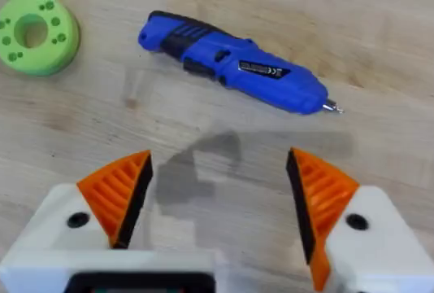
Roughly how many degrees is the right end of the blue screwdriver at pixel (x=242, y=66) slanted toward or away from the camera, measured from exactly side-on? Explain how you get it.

Ends: right (x=341, y=110); left (x=142, y=22)
Axis, left to right (right, down, forward): (0.90, 0.43, -0.08)
Result: 7° toward the camera.

